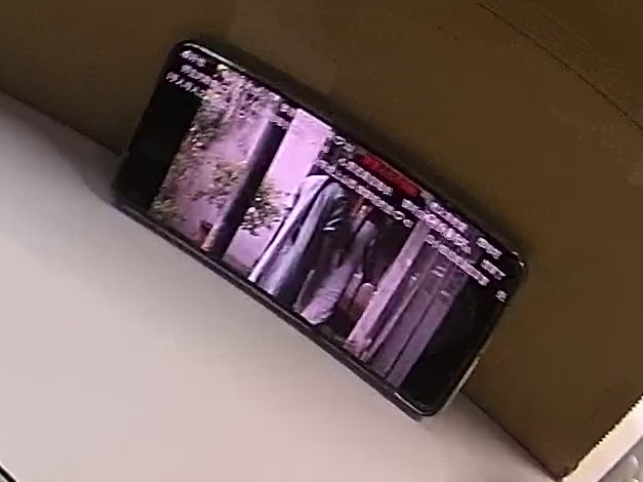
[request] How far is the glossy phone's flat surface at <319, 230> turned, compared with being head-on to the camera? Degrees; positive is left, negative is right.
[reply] 6
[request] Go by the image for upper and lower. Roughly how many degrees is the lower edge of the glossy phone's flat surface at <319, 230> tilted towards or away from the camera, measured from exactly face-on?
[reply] Away from the camera by 5 degrees.
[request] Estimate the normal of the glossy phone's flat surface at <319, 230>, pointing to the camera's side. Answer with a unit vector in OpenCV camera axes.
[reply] x=-0.09, y=0.10, z=-0.99
